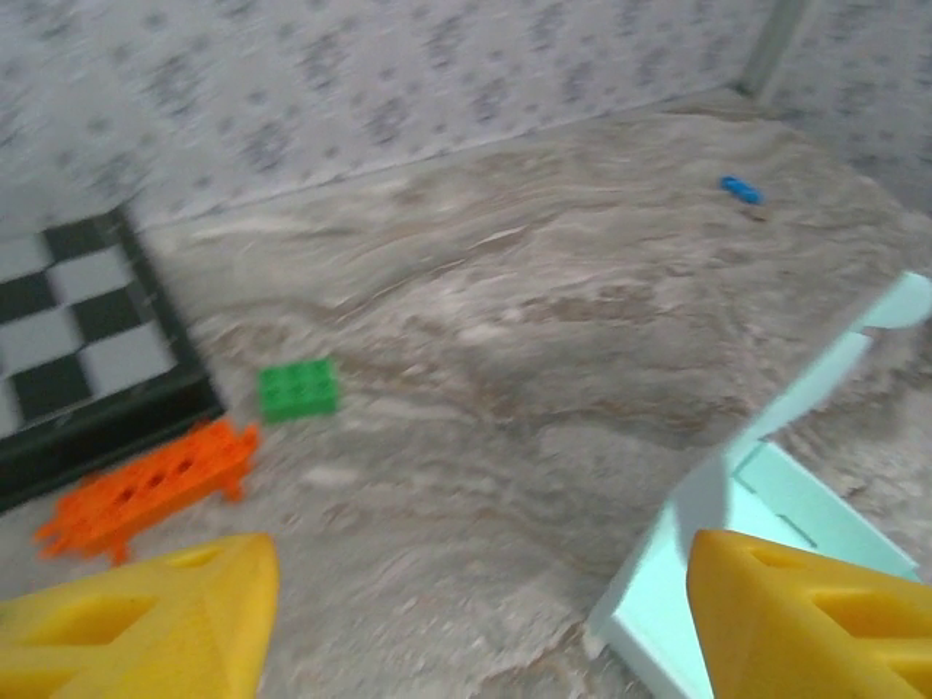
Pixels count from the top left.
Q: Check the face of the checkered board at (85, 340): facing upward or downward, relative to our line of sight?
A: upward
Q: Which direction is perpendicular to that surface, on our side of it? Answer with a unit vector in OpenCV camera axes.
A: (0.10, -0.61, -0.78)
